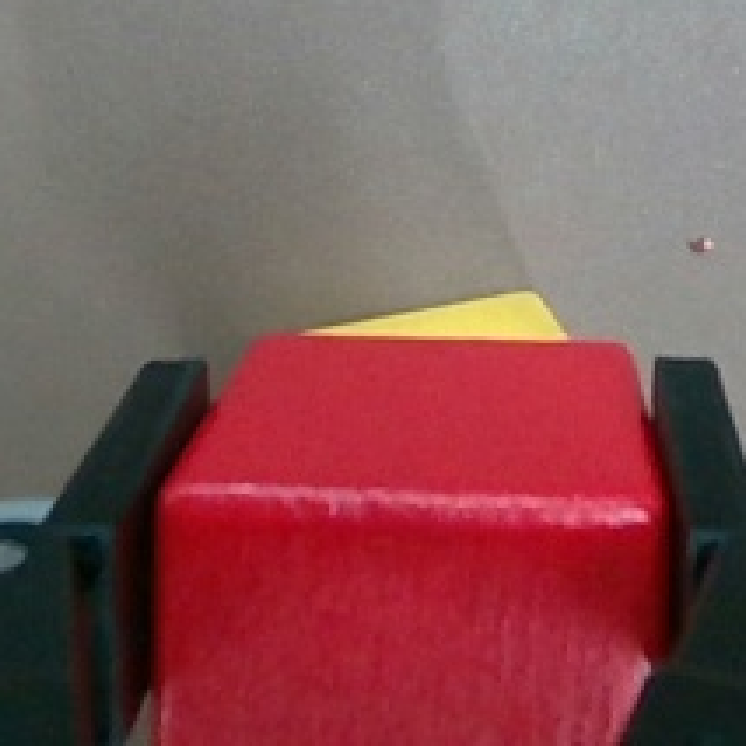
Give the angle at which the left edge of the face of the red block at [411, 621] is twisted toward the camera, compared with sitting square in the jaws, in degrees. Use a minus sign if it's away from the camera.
0
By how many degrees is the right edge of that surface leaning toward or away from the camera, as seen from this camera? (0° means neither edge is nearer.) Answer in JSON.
{"direction": "toward", "degrees": 4}
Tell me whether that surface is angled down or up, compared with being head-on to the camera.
Down
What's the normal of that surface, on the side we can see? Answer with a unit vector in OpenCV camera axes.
x=-0.10, y=0.36, z=-0.93
